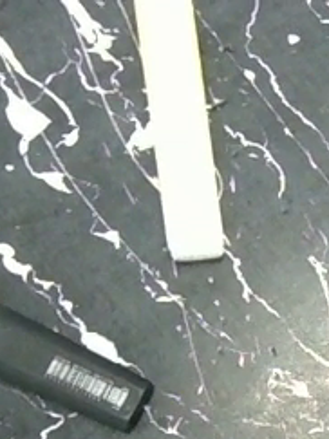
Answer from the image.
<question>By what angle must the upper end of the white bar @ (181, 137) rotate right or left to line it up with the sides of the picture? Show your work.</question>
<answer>Ends: upper (163, 0); lower (197, 260)
Result: turn it right by 7 deg</answer>
